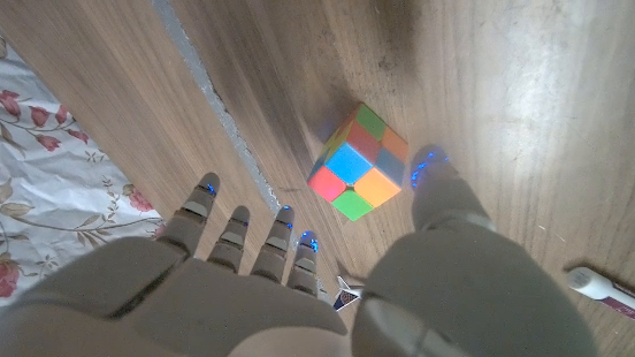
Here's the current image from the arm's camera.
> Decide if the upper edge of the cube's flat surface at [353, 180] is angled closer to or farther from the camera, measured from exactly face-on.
Closer.
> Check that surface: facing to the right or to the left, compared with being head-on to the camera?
Left.
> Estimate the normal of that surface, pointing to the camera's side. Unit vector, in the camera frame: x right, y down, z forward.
(-0.29, 0.62, -0.73)
